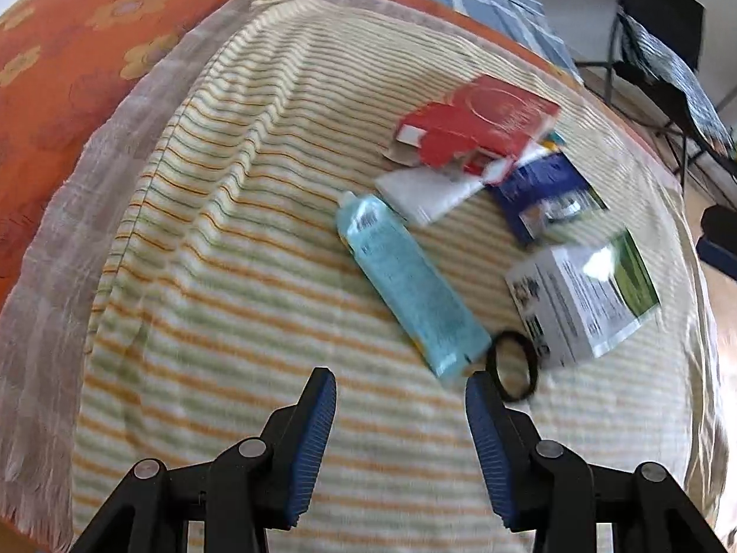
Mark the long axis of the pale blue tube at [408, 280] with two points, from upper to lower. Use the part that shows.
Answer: [346, 193] and [469, 367]
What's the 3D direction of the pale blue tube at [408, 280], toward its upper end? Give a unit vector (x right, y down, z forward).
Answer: [-0.58, -0.81, 0.05]
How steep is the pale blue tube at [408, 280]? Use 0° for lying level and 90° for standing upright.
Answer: 6 degrees
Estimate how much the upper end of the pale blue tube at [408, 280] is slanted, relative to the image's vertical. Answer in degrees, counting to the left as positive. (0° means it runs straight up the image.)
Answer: 35
